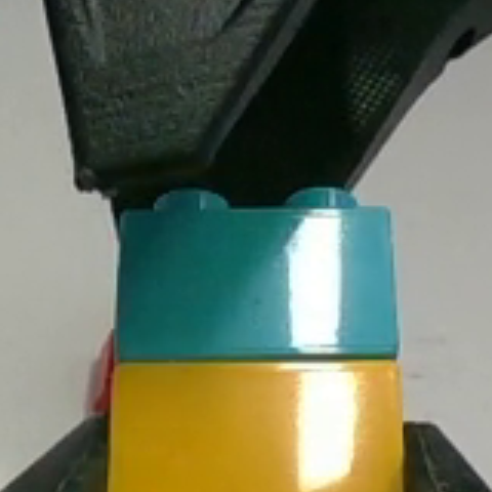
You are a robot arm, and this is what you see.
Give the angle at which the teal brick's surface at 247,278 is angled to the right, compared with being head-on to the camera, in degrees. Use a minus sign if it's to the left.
-3
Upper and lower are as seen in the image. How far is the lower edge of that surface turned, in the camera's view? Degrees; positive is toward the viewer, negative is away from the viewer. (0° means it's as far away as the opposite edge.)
25
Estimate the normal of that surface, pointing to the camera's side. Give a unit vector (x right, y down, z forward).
(-0.05, -0.44, -0.89)
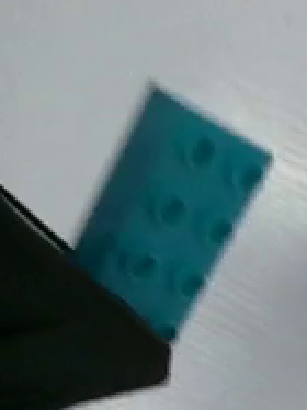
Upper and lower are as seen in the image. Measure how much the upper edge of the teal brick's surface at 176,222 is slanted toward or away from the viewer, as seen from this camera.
toward by 4°
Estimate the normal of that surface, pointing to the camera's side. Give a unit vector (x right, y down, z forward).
(0.10, 0.05, -0.99)
